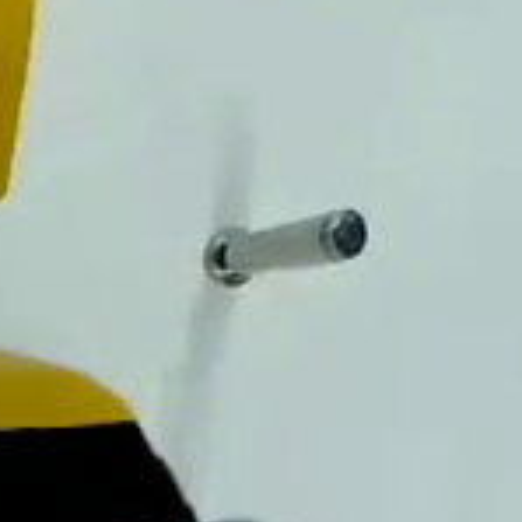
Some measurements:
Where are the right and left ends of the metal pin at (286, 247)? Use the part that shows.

(367, 231) and (204, 261)

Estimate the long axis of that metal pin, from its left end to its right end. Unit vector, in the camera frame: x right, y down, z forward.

(0.50, -0.06, -0.86)

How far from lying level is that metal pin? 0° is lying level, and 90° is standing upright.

89 degrees

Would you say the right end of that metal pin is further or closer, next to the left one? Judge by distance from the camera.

closer

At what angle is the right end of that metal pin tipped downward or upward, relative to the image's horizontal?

up by 11 degrees

